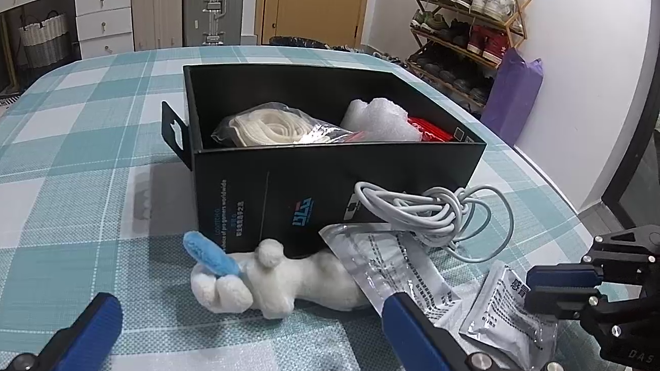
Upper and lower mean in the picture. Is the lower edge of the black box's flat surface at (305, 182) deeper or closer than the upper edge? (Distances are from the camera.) deeper
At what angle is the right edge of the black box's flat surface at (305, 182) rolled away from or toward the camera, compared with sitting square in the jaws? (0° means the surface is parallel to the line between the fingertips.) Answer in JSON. {"direction": "away", "degrees": 13}
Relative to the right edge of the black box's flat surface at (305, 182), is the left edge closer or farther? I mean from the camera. closer
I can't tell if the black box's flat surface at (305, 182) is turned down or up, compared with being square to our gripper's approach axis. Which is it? down
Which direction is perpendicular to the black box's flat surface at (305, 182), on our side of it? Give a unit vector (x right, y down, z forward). [0.40, 0.61, -0.68]
